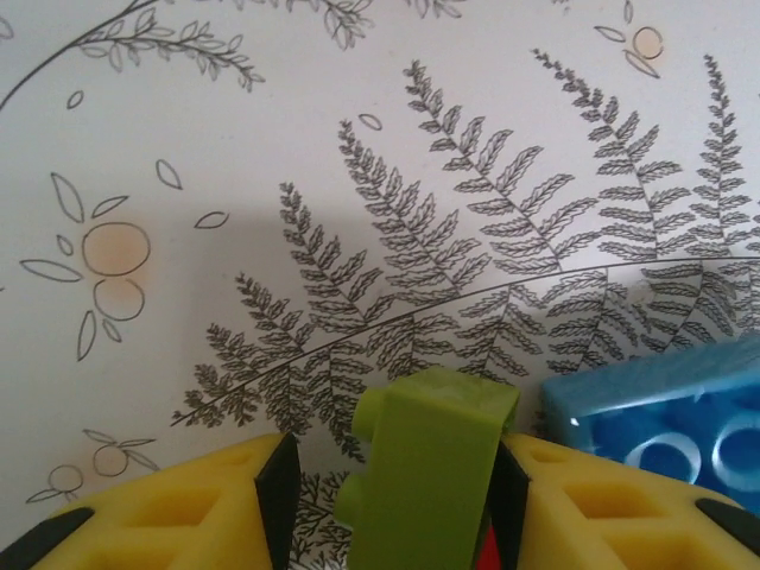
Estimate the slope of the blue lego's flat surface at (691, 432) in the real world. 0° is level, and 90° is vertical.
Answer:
4 deg.
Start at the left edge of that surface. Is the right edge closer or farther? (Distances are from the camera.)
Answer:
Farther.
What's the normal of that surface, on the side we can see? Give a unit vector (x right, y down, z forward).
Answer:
(0.08, 0.01, -1.00)
